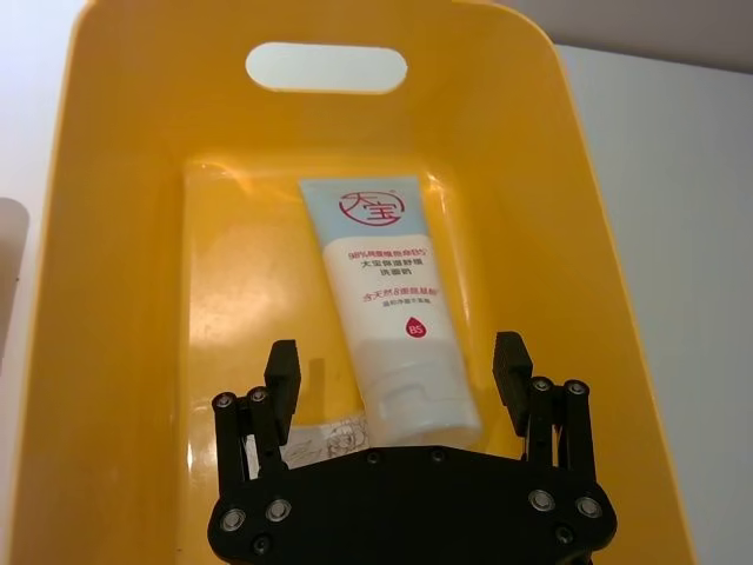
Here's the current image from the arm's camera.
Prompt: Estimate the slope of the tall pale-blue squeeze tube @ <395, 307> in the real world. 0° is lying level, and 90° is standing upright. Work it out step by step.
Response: Ends: upper <362, 162>; lower <429, 456>
Axis, lower to upper (right, down, forward): (-0.20, -0.90, 0.38)
Up: (0.16, -0.28, -0.95)
Result: 8°

